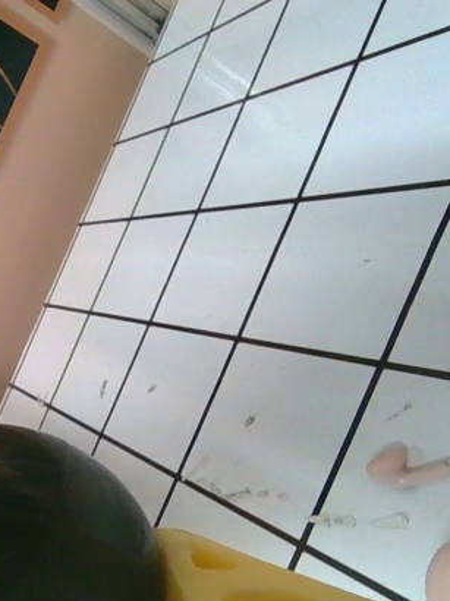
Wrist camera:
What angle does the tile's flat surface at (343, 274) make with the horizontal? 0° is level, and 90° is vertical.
0°

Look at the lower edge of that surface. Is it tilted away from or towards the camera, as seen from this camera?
towards the camera

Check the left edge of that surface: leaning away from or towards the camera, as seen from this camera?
away from the camera

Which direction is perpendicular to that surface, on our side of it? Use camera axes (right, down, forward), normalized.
x=-0.66, y=-0.41, z=-0.63

